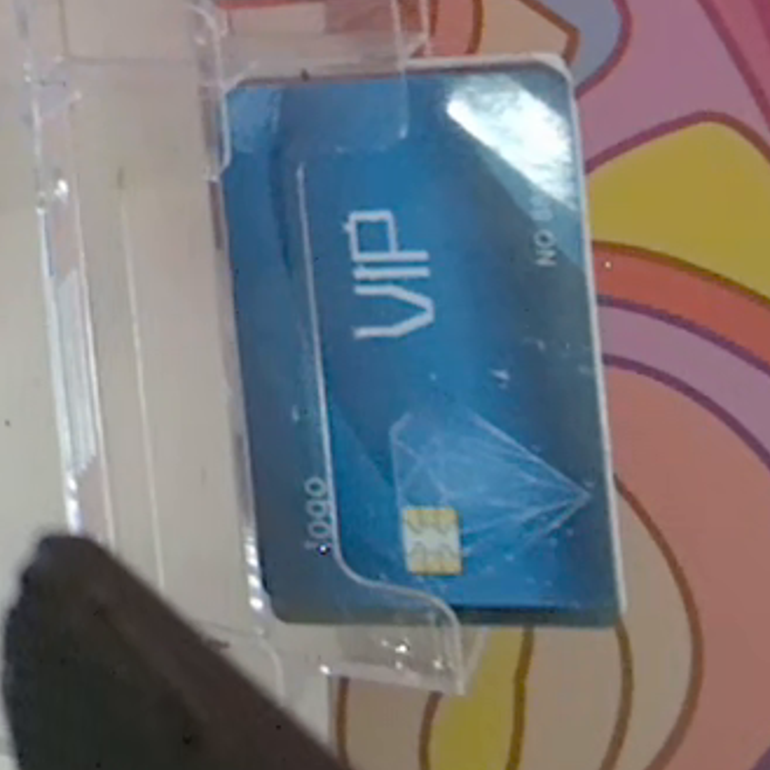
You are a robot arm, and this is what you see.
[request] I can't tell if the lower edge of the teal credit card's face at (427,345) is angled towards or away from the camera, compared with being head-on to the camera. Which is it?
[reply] away
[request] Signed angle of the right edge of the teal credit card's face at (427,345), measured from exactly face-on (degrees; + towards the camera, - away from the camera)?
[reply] -23
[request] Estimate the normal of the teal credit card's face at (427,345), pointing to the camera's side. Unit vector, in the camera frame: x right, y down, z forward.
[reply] x=0.35, y=0.31, z=-0.88
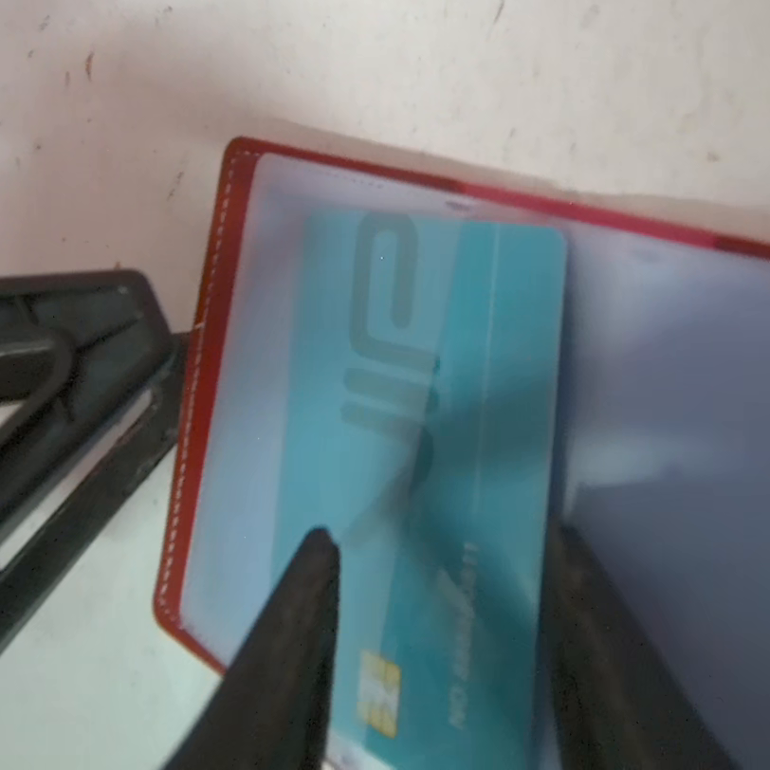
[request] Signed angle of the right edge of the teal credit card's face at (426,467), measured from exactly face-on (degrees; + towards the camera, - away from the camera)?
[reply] 36
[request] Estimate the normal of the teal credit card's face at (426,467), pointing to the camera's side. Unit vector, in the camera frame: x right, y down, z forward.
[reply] x=-0.62, y=0.11, z=-0.78
